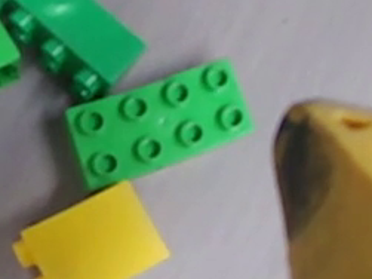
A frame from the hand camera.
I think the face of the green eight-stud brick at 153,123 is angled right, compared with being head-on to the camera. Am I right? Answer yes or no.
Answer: yes
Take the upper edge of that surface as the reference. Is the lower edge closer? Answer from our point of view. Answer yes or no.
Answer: yes
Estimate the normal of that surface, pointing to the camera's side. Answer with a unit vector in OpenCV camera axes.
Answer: (0.23, -0.16, -0.96)
